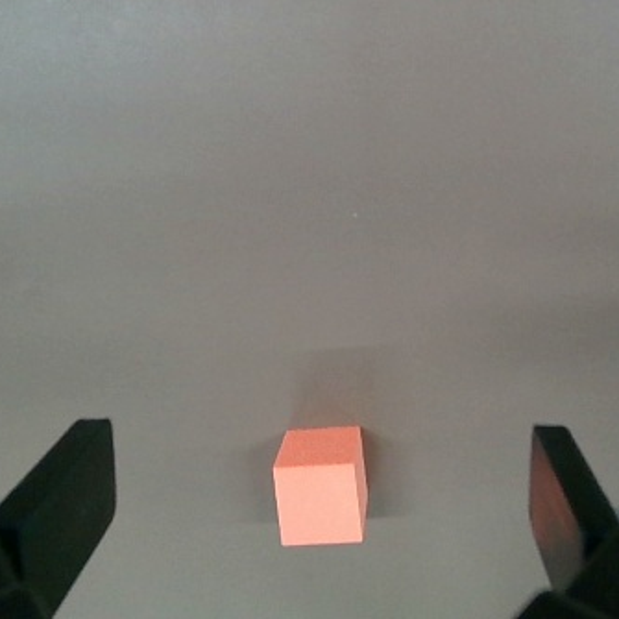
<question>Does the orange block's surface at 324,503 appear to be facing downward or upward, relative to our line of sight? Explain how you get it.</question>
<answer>Normal (right, down, forward): (-0.12, 0.28, -0.95)
Result: Down</answer>
